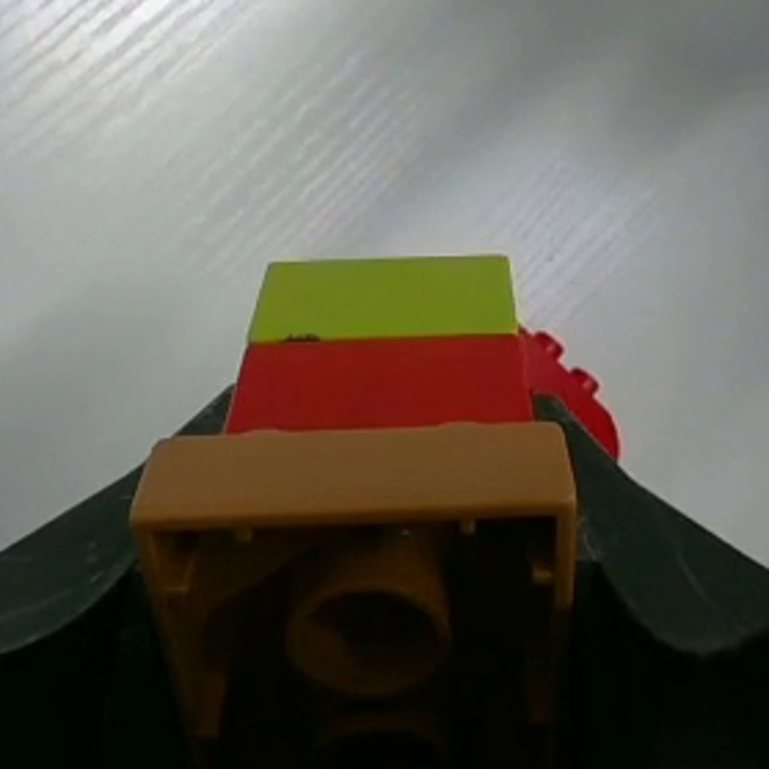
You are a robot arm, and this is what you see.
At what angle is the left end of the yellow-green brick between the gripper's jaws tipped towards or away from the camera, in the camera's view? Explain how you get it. Ends: left column 248, row 302; right column 516, row 296
Axis, right to left (right, down, forward): (-0.99, 0.02, 0.10)
Result: 6 degrees away
